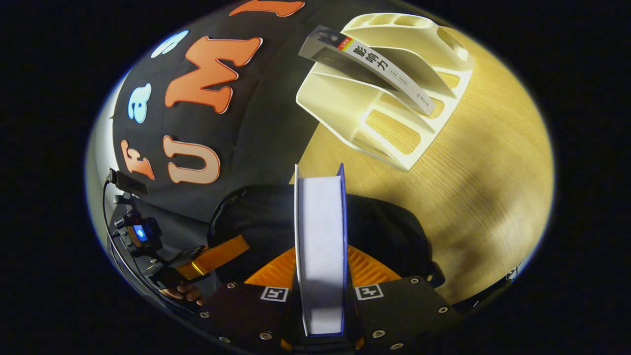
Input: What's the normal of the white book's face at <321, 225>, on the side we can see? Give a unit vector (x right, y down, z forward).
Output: x=-0.09, y=-0.34, z=-0.94
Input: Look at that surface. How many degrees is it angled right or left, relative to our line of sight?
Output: 3 degrees left
